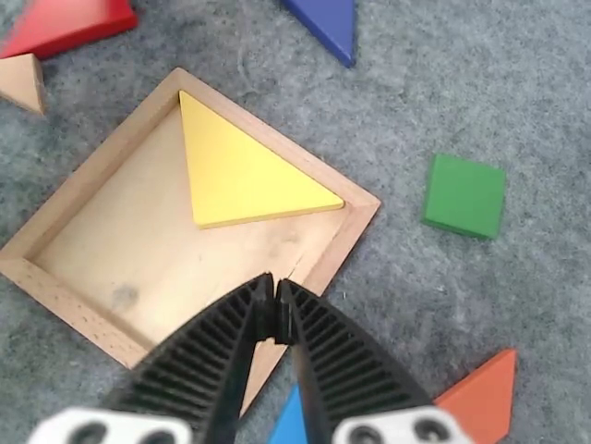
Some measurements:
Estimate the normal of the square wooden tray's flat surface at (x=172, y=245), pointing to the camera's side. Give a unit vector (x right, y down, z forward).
x=0.07, y=-0.28, z=-0.96
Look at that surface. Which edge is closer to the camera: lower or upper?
Lower
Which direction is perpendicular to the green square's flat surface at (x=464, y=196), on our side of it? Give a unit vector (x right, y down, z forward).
x=0.05, y=-0.27, z=-0.96
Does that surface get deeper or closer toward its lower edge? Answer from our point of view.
Closer
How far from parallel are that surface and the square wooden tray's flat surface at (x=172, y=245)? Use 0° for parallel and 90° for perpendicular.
1°
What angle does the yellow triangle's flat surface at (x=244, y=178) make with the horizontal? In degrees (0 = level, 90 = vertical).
1°
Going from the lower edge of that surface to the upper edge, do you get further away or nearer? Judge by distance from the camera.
Further away
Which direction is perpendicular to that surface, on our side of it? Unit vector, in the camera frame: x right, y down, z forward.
x=0.06, y=-0.28, z=-0.96
